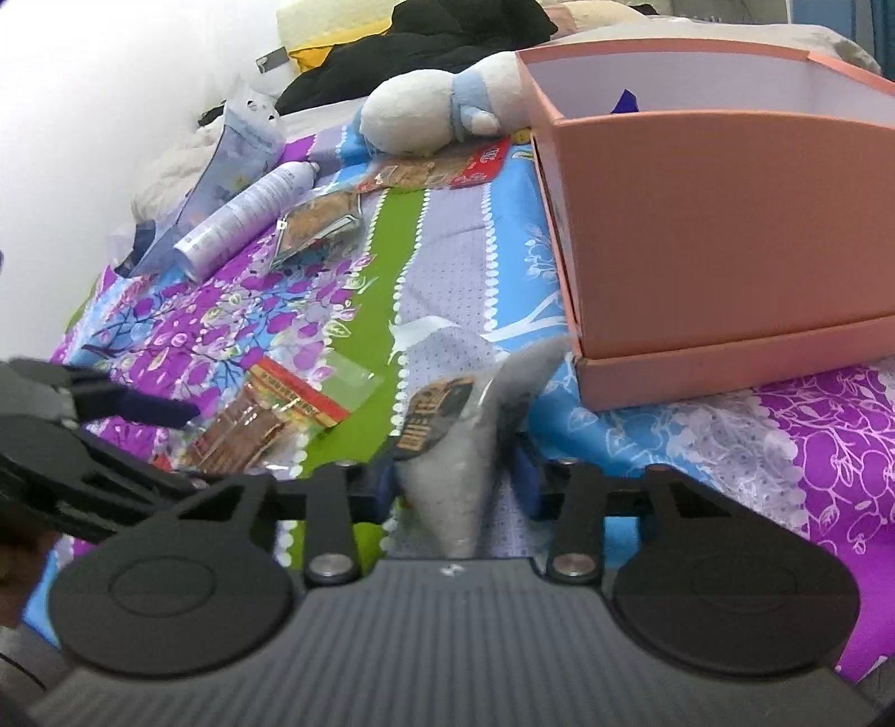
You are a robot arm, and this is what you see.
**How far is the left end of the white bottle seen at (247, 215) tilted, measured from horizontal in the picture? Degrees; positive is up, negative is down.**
-40

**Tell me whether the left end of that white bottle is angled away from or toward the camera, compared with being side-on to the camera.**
toward the camera

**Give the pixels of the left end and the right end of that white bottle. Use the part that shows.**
(183, 272) and (315, 163)

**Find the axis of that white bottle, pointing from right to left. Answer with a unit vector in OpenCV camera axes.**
(-0.46, 0.74, -0.49)

